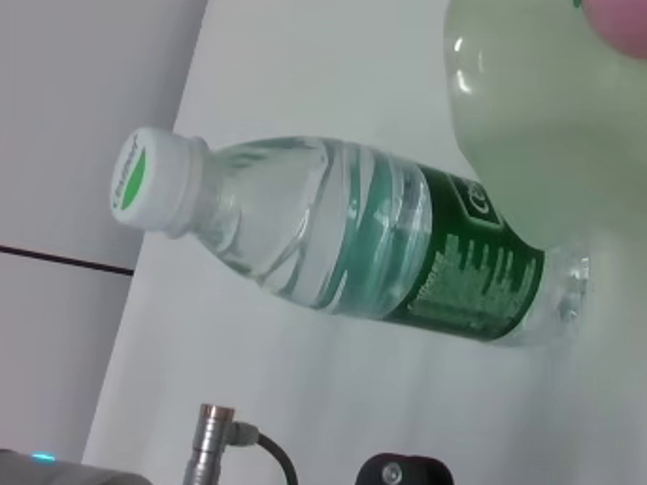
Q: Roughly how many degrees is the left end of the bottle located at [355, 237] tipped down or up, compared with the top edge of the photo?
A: 18 degrees up.
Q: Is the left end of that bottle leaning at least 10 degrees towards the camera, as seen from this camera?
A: Yes.
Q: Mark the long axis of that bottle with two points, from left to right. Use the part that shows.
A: [118, 162] and [581, 308]
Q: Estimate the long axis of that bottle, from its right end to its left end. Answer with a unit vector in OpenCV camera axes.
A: [-0.89, -0.28, -0.35]
